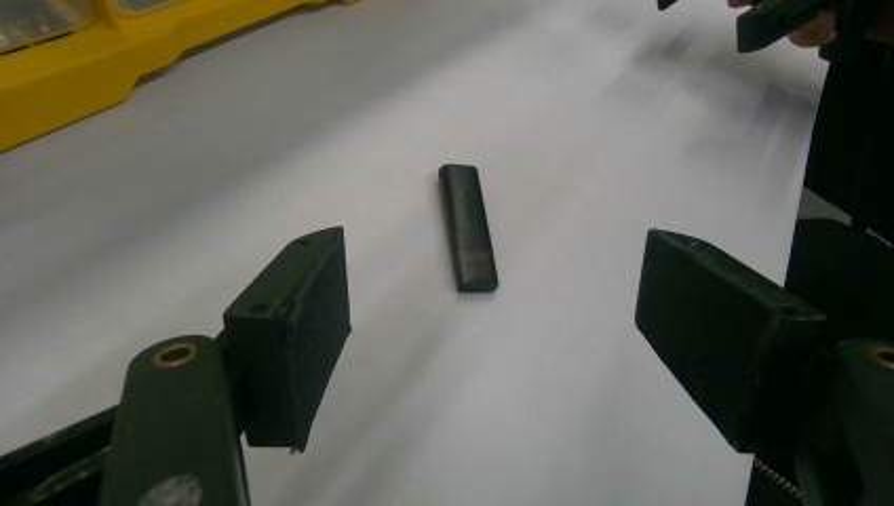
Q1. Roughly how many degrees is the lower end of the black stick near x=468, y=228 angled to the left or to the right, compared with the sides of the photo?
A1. To the right by 11 deg

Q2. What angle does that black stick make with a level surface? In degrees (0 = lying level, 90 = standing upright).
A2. 2 deg

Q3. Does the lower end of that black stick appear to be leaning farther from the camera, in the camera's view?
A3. Nope

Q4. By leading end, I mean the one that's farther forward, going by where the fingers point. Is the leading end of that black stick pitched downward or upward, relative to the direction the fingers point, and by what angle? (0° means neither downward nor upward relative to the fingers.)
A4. Upward by 42 deg

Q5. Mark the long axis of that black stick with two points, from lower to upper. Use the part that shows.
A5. x=481, y=294 and x=455, y=163

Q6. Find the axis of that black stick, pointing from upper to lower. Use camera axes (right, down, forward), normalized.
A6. [0.14, 0.85, -0.50]

